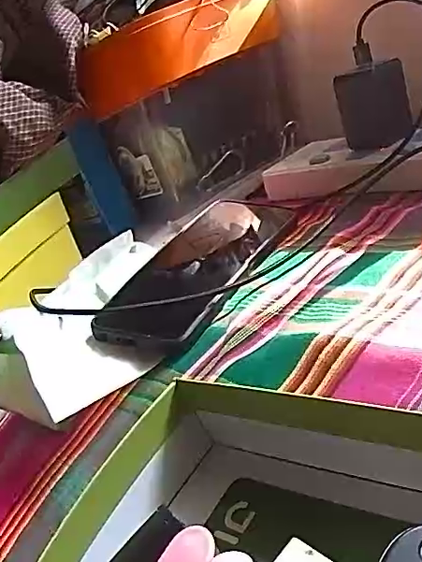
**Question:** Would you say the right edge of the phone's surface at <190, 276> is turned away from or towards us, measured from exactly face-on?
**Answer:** towards

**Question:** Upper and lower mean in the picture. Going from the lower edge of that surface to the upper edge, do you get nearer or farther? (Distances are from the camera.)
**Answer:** farther

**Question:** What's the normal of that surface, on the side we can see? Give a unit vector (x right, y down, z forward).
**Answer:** x=-0.13, y=-0.84, z=-0.53

